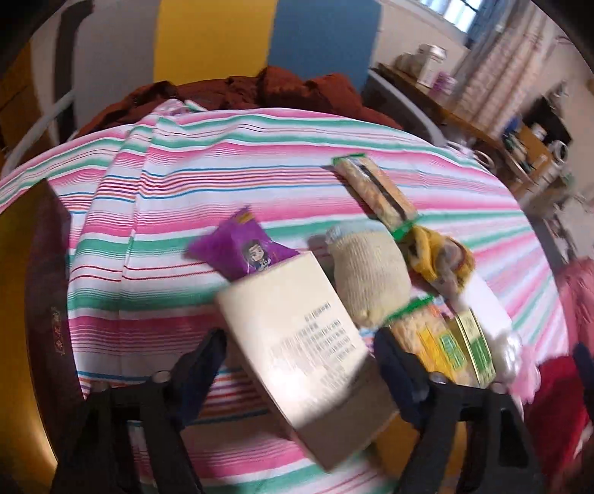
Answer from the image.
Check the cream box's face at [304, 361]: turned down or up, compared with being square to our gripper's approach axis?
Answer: up
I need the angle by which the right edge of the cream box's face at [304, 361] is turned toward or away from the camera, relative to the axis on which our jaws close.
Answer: away from the camera by 15 deg
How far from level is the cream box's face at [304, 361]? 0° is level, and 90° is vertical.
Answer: 6 deg
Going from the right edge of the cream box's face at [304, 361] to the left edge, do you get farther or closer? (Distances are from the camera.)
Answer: closer
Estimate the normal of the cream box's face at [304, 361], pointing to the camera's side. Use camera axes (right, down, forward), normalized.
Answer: (0.27, -0.44, -0.86)
